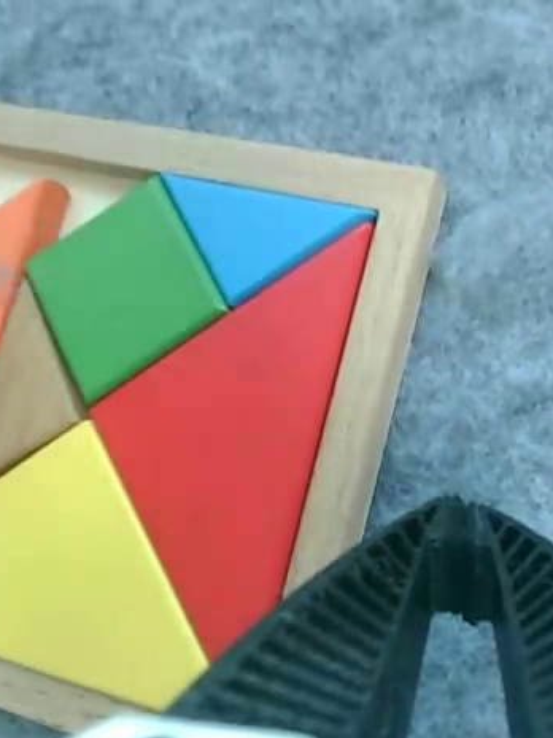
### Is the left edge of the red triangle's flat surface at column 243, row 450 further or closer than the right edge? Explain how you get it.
Normal (right, down, forward): [-0.42, -0.16, -0.89]
Result: further

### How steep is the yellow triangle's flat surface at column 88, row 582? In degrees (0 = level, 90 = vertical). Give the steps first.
Normal (right, down, forward): [-0.46, -0.14, -0.88]
Up: [-0.45, -0.16, -0.88]
Result: 1°

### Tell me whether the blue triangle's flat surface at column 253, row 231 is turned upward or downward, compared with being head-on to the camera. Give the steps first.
Normal (right, down, forward): [-0.43, -0.17, -0.89]
Result: up

